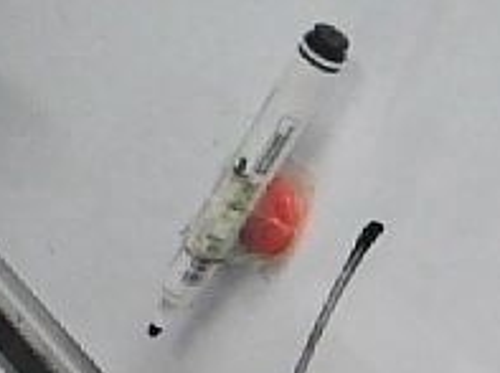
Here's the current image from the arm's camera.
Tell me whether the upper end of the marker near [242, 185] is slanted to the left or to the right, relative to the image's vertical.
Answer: to the right
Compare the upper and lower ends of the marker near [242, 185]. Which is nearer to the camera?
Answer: the upper end
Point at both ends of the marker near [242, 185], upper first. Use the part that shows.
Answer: [336, 28] and [152, 336]
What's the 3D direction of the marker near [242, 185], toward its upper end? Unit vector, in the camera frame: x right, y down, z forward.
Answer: (0.45, -0.73, -0.51)
